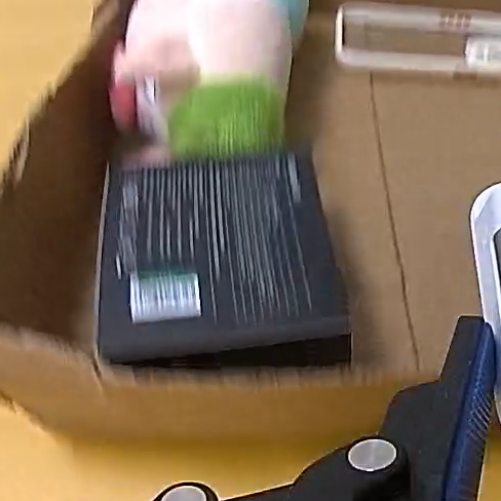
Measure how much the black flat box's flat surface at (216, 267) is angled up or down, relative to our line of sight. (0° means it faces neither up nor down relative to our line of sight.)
Up by 38 deg.
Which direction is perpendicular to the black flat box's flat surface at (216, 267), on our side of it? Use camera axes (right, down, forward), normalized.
[-0.07, -0.64, -0.77]
